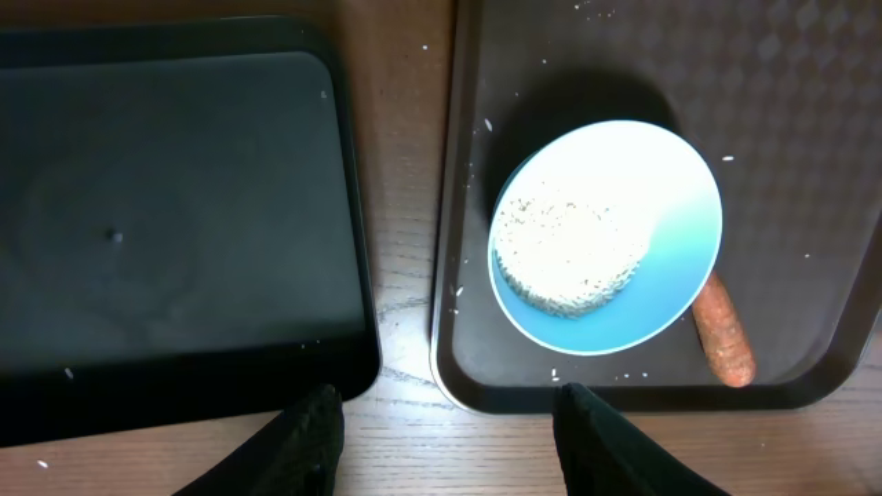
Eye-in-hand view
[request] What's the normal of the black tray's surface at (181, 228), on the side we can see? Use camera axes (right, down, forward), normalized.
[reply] (0.12, 0.31, -0.94)
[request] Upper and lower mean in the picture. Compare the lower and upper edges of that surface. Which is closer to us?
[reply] Upper
